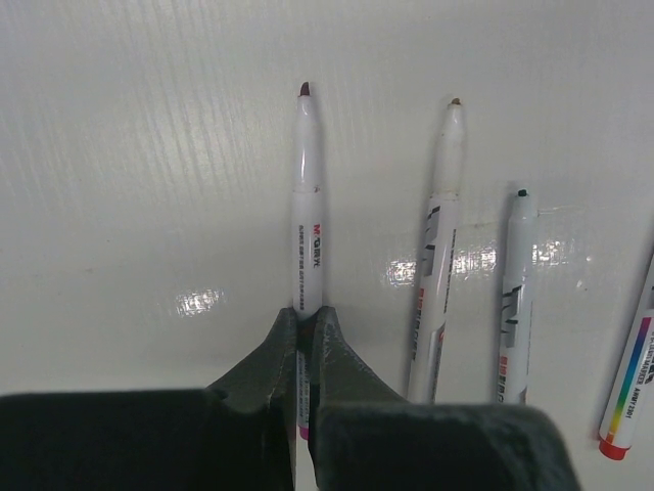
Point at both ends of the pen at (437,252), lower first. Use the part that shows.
(420,403) and (454,98)
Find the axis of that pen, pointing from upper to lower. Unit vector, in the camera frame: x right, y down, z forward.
[-0.03, 0.97, 0.26]
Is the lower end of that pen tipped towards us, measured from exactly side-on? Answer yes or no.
no
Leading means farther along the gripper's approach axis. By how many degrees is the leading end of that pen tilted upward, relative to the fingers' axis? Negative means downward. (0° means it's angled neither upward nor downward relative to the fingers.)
58
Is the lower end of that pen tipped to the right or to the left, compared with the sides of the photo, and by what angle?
6° to the left
